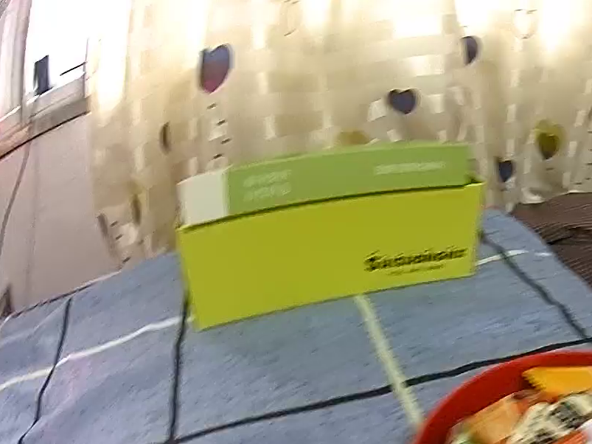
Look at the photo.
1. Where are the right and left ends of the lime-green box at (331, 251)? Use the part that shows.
(485, 232) and (181, 284)
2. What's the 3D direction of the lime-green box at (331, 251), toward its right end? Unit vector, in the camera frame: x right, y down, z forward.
[0.99, -0.12, 0.04]
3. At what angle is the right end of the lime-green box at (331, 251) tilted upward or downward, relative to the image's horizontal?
Up by 10°
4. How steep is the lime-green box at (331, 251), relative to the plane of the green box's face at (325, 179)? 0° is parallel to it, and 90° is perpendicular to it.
1°
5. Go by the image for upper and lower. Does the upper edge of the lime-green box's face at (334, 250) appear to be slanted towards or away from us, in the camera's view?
Towards
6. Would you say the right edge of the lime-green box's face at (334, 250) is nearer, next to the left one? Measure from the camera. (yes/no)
No
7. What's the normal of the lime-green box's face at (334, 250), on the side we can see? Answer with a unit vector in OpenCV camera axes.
[0.08, 0.36, -0.93]
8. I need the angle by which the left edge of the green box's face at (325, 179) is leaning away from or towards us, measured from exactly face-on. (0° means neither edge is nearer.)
Towards by 6°
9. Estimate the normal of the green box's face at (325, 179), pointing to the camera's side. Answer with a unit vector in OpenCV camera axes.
[0.05, 0.20, -0.98]
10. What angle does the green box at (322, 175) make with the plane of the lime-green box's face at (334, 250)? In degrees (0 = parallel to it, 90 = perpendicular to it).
0°
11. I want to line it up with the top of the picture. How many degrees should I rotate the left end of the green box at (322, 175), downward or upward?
Turn it up by 8°
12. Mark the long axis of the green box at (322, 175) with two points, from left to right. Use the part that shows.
(179, 205) and (469, 163)
